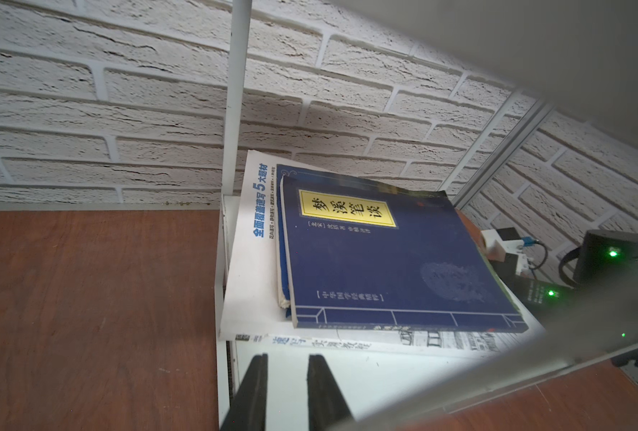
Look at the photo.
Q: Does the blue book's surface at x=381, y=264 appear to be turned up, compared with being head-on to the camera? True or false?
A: true
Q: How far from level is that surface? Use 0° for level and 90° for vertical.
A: 4°
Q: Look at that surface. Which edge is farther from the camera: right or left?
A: the right edge
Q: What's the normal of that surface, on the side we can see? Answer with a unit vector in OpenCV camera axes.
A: (0.32, -0.67, -0.68)
